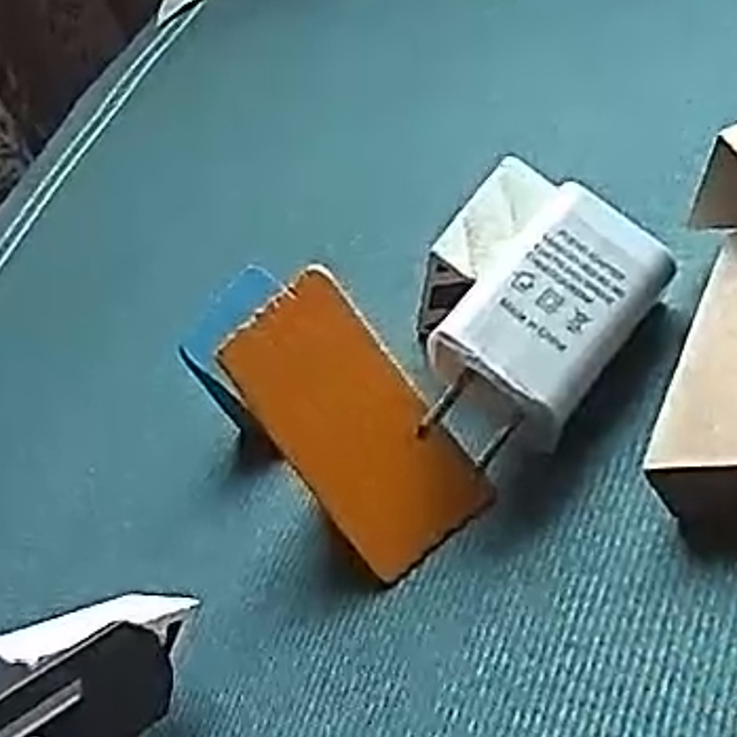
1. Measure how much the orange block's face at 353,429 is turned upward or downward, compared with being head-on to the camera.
10 degrees up.
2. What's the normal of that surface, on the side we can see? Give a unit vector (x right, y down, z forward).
x=-0.17, y=-0.21, z=-0.96
